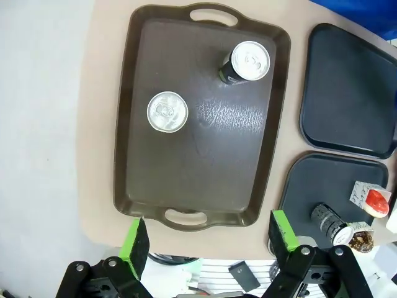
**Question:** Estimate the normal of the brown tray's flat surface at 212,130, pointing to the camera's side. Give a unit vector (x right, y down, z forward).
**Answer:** [0.04, 0.24, -0.97]

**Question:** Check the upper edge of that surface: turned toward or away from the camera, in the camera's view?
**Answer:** Toward.

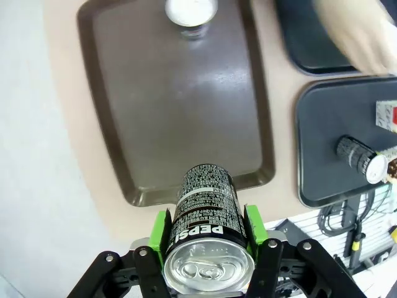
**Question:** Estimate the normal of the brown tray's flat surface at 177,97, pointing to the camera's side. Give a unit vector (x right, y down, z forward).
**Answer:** [-0.01, 0.34, -0.94]

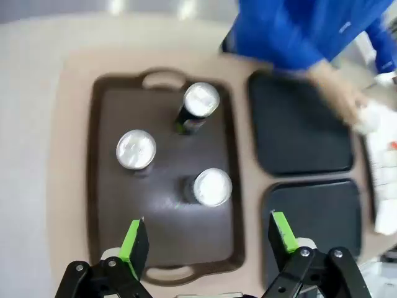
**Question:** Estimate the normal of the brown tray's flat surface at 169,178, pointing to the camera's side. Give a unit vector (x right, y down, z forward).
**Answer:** [0.22, -0.23, -0.95]

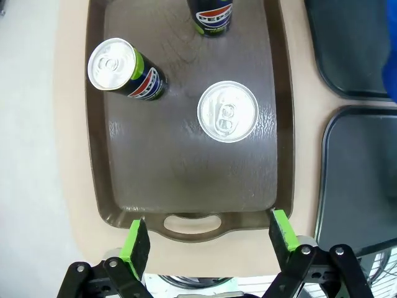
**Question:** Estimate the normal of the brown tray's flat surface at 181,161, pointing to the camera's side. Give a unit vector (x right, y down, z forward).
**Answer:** [-0.11, 0.14, -0.98]

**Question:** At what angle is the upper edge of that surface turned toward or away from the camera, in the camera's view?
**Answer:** 11° toward.

